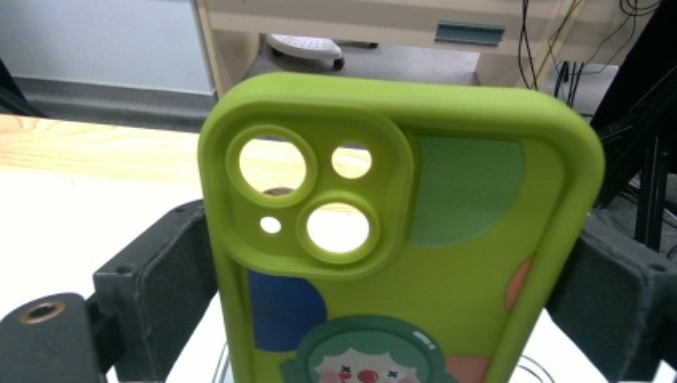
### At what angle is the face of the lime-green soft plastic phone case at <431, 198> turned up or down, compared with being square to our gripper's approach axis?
11 degrees down

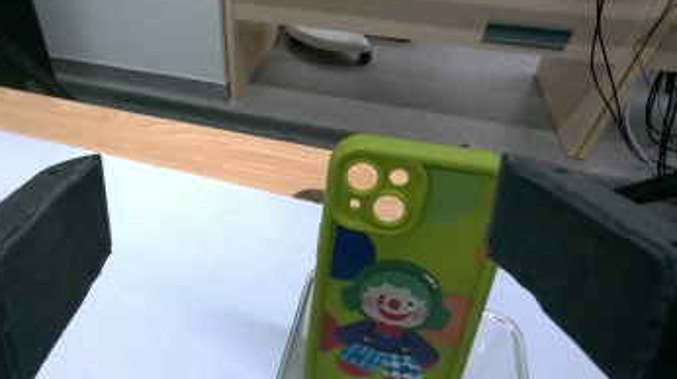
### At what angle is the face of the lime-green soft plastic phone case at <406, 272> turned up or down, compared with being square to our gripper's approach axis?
4 degrees down

